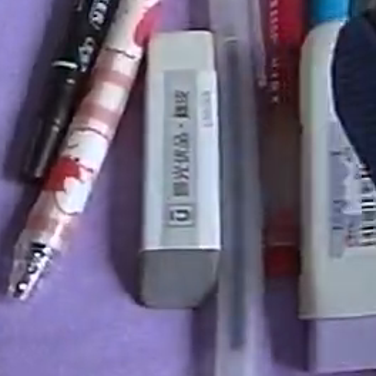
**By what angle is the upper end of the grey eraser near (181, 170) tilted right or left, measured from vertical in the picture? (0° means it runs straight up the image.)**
0°

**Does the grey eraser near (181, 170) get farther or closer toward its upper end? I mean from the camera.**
Farther

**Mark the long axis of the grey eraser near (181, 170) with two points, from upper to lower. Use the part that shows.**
(179, 30) and (178, 308)

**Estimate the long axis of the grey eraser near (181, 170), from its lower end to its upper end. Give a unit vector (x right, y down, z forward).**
(-0.02, -0.94, 0.34)

